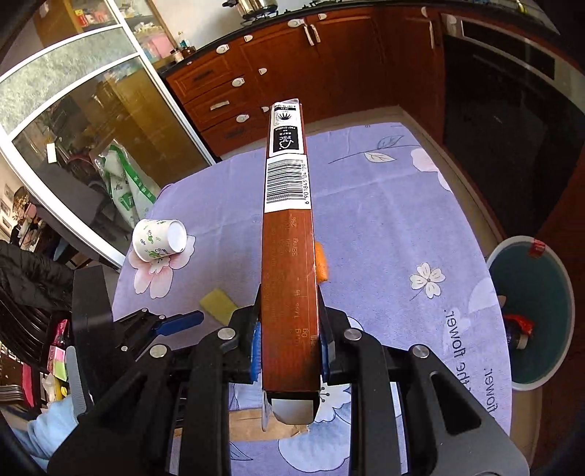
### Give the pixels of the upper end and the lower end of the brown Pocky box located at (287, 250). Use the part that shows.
(284, 98) and (290, 401)

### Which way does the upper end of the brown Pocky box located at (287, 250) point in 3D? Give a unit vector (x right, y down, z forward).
[-0.03, -0.93, 0.37]

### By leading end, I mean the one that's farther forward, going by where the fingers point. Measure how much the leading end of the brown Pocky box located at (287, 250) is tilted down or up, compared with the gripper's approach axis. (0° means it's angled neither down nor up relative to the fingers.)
up by 53°

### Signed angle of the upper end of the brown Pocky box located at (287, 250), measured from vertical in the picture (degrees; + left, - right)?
1

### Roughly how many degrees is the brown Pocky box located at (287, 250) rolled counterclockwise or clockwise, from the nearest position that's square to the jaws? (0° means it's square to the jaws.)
counterclockwise by 2°

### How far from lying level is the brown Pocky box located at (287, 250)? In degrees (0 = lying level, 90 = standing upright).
13°

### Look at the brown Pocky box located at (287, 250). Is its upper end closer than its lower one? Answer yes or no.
no

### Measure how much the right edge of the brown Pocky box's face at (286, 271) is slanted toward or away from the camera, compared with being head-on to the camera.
toward by 8°

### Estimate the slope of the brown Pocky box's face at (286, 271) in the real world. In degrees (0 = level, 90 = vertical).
17°

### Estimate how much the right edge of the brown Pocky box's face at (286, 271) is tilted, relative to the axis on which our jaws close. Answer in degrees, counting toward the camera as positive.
8

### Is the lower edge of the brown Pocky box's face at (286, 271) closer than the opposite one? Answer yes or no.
yes

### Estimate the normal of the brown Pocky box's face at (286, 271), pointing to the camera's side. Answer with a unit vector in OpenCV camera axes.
[-0.12, -0.37, -0.92]

